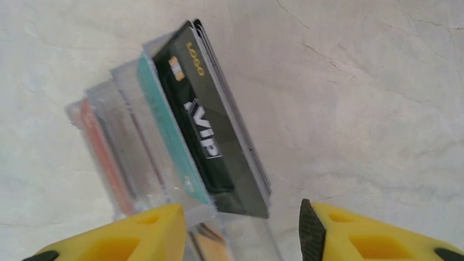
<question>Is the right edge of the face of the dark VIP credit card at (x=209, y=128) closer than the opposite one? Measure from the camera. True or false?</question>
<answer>true</answer>
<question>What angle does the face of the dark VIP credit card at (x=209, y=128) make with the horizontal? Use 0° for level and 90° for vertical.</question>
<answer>51°</answer>
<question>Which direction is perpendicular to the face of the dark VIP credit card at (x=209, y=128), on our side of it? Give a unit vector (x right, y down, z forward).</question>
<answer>[-0.67, 0.32, -0.67]</answer>
